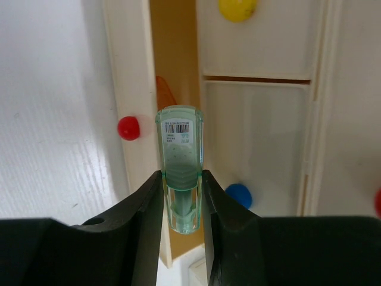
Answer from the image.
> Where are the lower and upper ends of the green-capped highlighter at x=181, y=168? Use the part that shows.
x=185, y=234 and x=178, y=105
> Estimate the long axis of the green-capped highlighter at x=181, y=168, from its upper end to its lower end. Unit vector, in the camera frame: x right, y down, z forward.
(0.04, 0.93, 0.37)
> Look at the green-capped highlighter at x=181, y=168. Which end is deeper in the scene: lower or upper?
lower
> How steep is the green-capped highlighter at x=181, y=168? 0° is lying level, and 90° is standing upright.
3 deg
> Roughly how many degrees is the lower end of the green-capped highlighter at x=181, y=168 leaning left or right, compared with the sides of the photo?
right by 3 deg
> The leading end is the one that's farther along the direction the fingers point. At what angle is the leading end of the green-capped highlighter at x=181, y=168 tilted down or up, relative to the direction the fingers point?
up by 62 deg
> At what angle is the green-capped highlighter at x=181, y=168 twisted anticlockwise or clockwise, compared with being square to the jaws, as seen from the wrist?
anticlockwise by 1 deg
